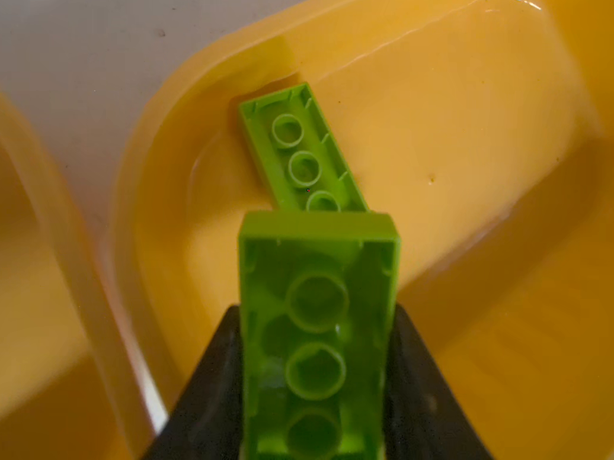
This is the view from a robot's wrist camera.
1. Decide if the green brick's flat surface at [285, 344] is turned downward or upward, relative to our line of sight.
down
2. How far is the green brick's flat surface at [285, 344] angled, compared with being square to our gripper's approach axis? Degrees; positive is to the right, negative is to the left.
1
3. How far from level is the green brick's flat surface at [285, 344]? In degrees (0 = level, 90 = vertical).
22 deg
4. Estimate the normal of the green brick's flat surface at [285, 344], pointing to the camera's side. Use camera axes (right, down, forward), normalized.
(0.01, 0.37, -0.93)
